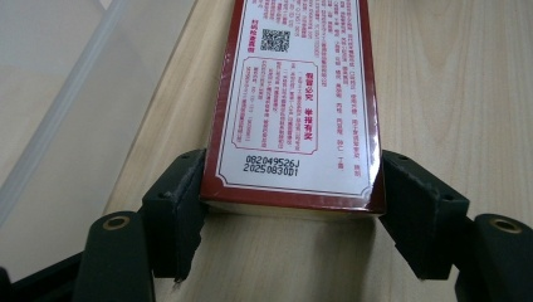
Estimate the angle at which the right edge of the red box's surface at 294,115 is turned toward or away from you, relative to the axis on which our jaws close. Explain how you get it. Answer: Normal (right, down, forward): (0.02, -0.38, -0.92)
Line between the fingertips: (1.00, 0.00, 0.00)
Result: Away from me by 1 degree.
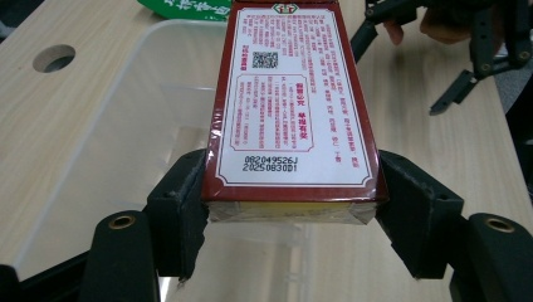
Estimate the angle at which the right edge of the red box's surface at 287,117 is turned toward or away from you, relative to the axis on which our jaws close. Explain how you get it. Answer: Normal (right, down, forward): (0.00, -0.52, -0.85)
Line between the fingertips: (1.00, 0.00, 0.00)
Result: 0 degrees.
